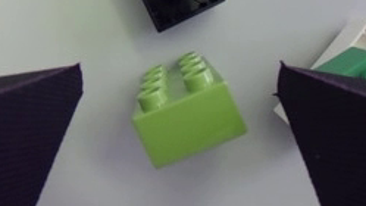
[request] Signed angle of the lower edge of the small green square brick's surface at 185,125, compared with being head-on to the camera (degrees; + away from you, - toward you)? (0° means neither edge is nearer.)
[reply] 19
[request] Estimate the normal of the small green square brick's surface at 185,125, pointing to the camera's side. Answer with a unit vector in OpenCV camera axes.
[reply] (0.05, 0.26, -0.96)
